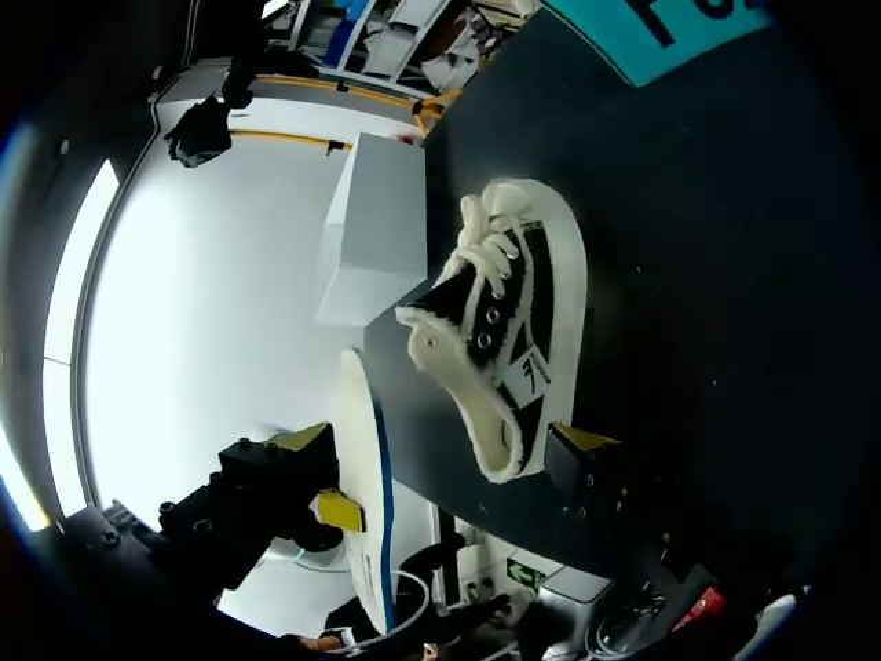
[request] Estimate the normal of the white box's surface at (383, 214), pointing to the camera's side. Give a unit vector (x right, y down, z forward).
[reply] [0.51, -0.17, -0.85]
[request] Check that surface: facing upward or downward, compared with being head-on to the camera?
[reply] Upward.
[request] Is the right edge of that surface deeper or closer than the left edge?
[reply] Deeper.
